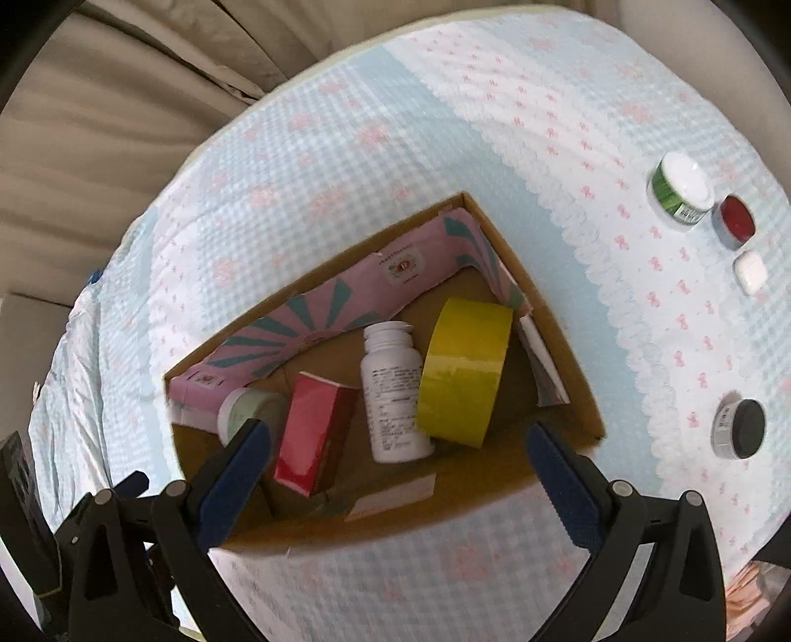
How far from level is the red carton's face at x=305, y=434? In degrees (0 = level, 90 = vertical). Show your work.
Normal (right, down, forward): x=-0.26, y=-0.23, z=-0.94
Up: x=-0.31, y=-0.22, z=-0.93
Result: 3 degrees
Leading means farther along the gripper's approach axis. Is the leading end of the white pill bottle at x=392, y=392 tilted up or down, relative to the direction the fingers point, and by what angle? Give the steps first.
Ends: upper x=385, y=321; lower x=399, y=463
Axis, lower to upper (right, down, forward): x=-0.10, y=-0.93, z=0.35
Fingers: x=0.00, y=-0.21, z=0.98
Result: up by 57 degrees
